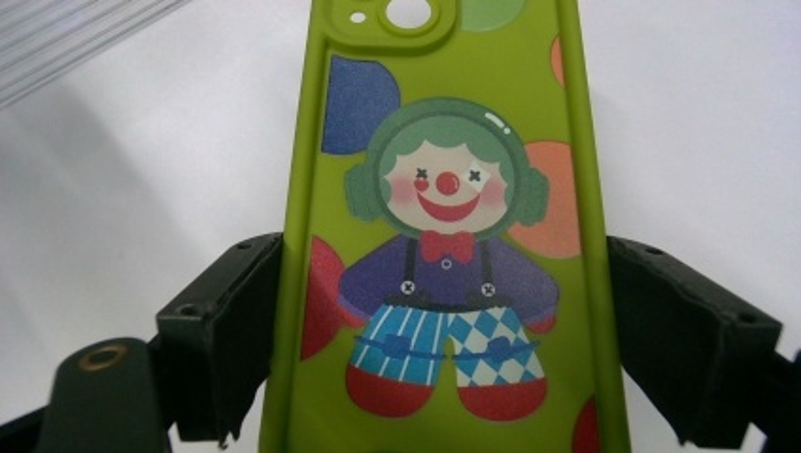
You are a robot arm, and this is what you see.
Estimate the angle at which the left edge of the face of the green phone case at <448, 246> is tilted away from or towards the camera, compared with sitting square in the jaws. 2 degrees away
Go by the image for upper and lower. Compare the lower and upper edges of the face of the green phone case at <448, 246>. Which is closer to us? lower
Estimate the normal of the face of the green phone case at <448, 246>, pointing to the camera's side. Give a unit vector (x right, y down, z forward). (-0.02, -0.28, -0.96)
